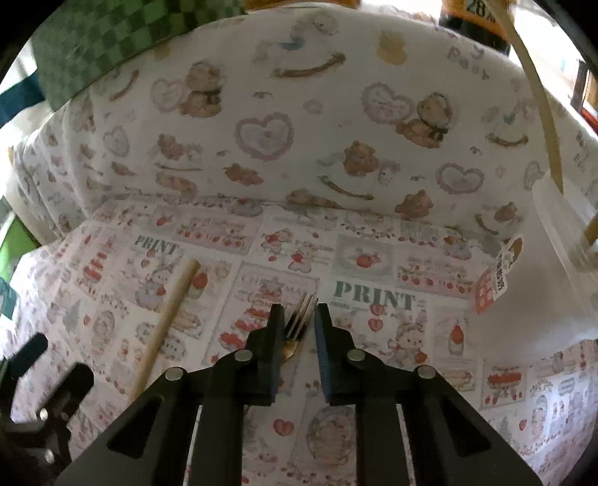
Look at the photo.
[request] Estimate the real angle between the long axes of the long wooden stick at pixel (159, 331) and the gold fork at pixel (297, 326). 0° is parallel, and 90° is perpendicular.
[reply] 7°.
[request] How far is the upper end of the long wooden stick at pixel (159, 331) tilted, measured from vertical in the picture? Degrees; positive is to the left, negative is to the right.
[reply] -22
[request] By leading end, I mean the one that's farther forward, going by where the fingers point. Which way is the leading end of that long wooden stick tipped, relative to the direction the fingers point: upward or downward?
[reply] Up.
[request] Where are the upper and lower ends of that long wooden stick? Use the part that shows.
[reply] (194, 258) and (134, 406)
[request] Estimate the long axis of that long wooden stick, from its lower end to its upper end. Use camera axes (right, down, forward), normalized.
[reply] [0.24, -0.78, 0.58]
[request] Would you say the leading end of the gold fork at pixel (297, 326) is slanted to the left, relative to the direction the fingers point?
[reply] No.
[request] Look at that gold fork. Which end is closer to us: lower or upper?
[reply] Lower.
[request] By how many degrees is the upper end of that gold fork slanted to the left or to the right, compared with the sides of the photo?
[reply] Right by 23°.
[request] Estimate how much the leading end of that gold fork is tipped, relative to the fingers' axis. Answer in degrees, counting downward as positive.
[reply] -39
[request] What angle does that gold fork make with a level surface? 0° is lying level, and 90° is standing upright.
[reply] 2°.
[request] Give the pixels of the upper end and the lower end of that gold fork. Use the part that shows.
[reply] (311, 293) and (283, 360)
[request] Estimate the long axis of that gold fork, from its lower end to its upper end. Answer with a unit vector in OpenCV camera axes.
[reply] [0.36, -0.73, 0.58]
